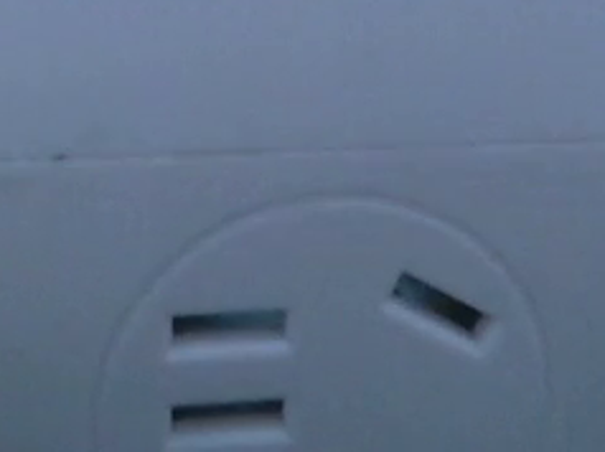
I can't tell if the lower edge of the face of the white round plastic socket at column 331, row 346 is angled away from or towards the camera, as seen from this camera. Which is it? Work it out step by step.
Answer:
Normal (right, down, forward): x=0.12, y=0.50, z=-0.86
Result: Away.
